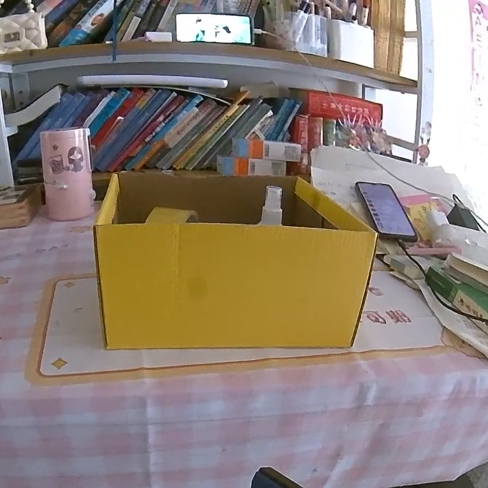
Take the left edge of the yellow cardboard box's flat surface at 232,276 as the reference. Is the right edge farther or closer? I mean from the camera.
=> Farther.
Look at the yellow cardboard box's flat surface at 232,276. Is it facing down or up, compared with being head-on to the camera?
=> Down.
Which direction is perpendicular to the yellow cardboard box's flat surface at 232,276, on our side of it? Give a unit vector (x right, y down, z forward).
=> [0.21, 0.37, -0.91]
